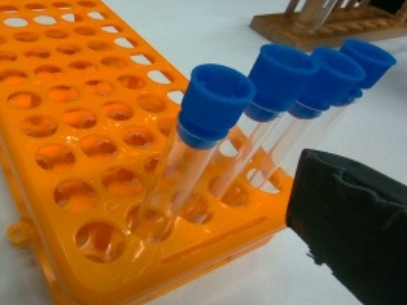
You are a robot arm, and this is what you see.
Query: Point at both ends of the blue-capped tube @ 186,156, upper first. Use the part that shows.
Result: 228,68 and 146,241
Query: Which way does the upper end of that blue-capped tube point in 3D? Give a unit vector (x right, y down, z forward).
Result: x=0.31, y=-0.63, z=-0.72
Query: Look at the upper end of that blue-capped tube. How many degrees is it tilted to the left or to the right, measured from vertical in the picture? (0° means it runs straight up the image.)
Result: To the right by 25 deg.
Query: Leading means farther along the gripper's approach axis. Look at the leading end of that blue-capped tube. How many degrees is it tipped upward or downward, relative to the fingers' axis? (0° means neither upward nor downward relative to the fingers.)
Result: Downward by 57 deg.
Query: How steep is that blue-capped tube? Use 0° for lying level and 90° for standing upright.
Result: 84 deg.
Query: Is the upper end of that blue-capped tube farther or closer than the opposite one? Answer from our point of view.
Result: Closer.
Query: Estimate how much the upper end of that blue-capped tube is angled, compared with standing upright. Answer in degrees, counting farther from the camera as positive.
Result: -6
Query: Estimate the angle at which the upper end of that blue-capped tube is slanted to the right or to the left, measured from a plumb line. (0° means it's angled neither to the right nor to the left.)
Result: 0 deg.
